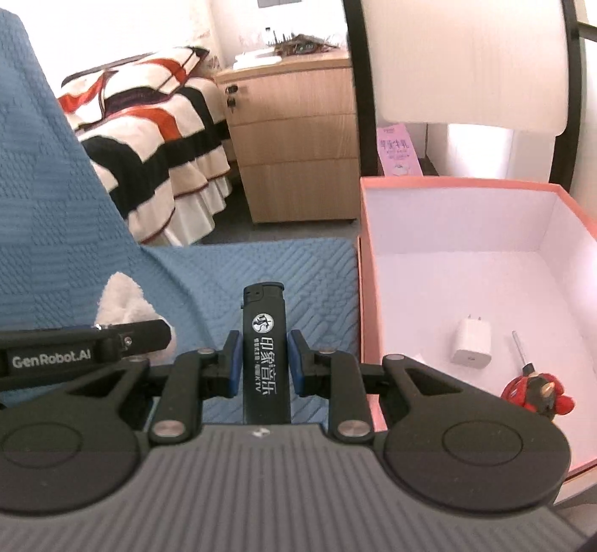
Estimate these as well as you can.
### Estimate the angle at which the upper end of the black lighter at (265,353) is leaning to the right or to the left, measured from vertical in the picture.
To the left by 2°

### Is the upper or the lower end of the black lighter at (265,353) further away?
The upper end

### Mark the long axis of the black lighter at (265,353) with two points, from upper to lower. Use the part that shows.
(263,281) and (267,424)

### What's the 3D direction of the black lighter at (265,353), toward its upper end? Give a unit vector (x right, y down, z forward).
x=-0.10, y=-0.74, z=0.67

